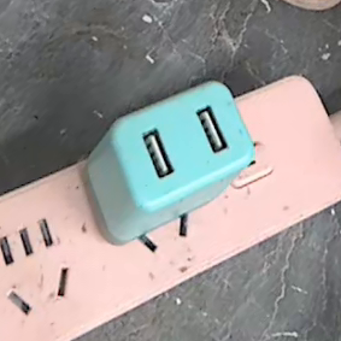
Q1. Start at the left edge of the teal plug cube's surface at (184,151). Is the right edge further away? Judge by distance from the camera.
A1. Yes

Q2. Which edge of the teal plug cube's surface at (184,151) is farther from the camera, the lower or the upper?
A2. The upper edge

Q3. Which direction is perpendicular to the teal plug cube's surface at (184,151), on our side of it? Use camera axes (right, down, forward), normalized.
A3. x=0.30, y=-0.21, z=-0.93

